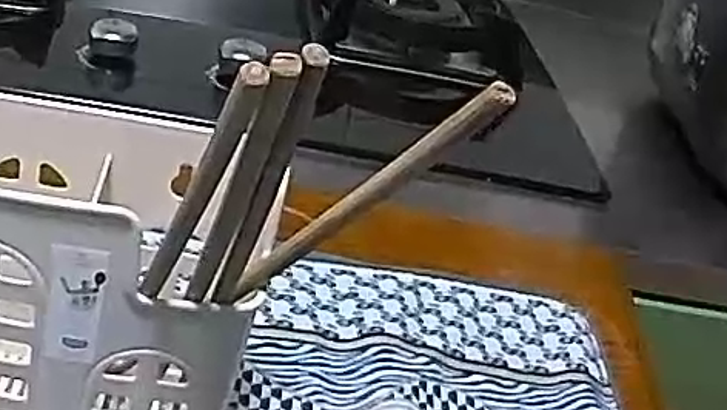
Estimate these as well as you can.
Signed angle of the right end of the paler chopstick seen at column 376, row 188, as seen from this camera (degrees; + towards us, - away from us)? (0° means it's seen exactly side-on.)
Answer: 35
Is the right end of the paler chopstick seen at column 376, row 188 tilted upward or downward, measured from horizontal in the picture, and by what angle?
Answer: 37° upward.
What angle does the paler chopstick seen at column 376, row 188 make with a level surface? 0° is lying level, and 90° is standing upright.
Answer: 58°.
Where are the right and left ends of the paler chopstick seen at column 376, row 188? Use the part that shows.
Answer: column 511, row 84 and column 235, row 288
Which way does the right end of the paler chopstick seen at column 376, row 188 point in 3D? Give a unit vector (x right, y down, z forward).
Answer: [0.67, -0.46, -0.58]
